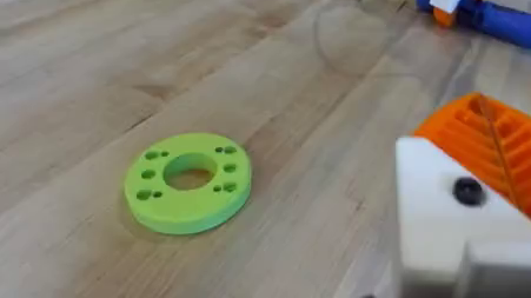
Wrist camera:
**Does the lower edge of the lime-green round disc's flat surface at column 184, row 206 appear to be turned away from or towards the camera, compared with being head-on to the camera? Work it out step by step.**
Normal (right, down, forward): x=-0.03, y=-0.66, z=-0.75
Result: Towards the camera

